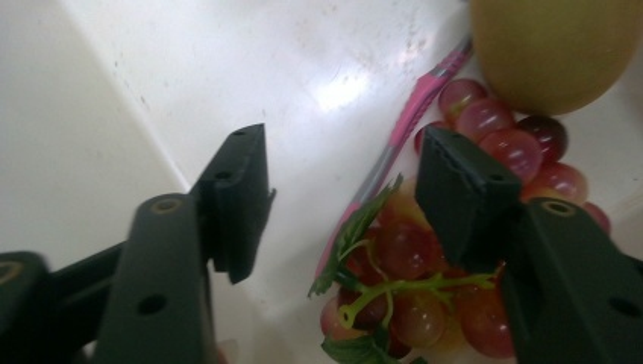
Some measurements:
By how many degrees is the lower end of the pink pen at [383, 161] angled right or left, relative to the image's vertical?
left by 32°
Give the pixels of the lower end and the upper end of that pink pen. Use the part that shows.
[311, 273] and [463, 34]
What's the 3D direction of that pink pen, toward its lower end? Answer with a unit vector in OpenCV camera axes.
x=-0.51, y=0.84, z=0.19
